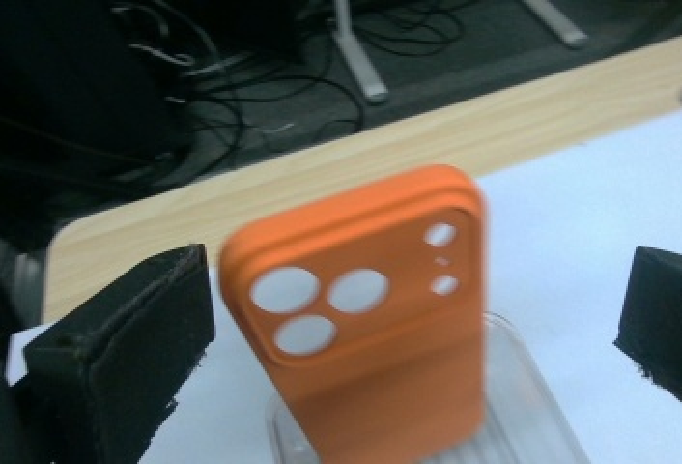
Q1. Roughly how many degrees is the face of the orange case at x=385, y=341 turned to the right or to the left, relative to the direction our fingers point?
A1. to the right by 18°

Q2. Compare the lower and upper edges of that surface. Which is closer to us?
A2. the upper edge

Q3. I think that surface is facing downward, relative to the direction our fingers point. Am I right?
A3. yes

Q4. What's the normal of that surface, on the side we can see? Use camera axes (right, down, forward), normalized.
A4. (0.22, 0.59, -0.78)

